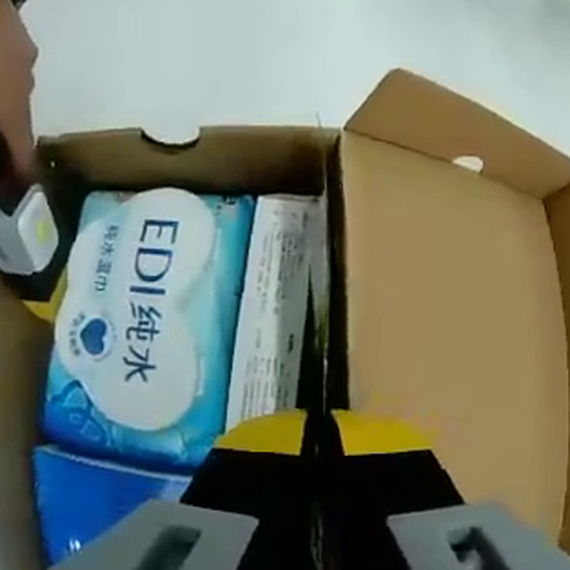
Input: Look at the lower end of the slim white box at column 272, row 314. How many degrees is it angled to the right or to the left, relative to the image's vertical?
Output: To the left by 6 degrees
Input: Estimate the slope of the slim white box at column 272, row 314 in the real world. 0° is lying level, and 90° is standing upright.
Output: 2 degrees
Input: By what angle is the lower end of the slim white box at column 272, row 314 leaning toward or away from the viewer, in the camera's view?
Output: Toward the viewer by 14 degrees
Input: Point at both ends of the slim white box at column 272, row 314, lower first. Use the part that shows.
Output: column 259, row 434 and column 286, row 194
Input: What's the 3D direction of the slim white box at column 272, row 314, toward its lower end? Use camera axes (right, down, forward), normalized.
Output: [-0.10, 0.95, -0.29]
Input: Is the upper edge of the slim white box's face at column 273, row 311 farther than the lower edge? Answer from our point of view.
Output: Yep
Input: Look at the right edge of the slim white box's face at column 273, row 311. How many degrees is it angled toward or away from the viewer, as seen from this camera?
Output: Toward the viewer by 5 degrees
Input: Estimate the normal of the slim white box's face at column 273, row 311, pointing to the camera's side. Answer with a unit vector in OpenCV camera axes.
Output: [-0.06, -0.30, -0.95]
